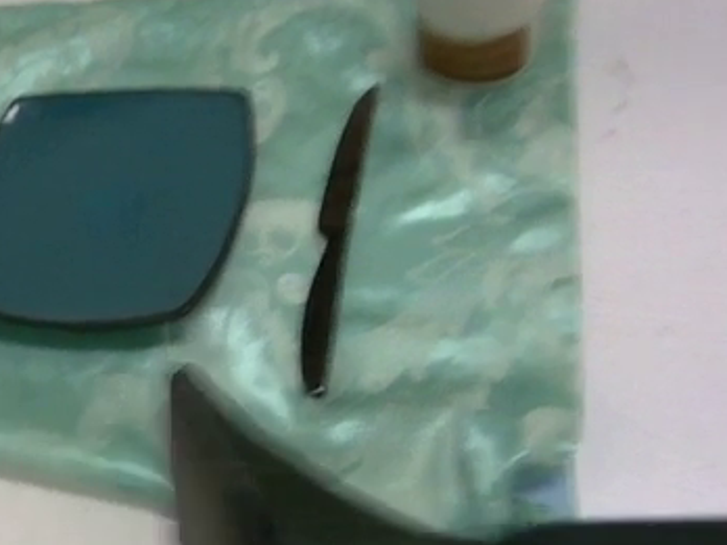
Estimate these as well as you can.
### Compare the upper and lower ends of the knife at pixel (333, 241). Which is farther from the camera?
Upper.

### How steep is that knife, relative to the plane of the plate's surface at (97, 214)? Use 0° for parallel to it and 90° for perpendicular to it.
1 degree.

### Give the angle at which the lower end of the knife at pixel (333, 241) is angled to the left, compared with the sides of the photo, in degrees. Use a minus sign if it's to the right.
10

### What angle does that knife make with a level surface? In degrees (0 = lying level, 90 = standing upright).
1 degree.

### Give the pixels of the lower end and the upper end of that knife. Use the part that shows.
(307, 394) and (360, 84)

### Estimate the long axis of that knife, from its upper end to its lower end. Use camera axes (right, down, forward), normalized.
x=-0.11, y=0.80, z=-0.59

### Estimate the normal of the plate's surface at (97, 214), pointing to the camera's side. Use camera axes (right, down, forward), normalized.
x=-0.05, y=-0.59, z=-0.81

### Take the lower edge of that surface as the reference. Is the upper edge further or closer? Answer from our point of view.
Further.

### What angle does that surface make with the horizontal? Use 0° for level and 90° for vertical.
0 degrees.

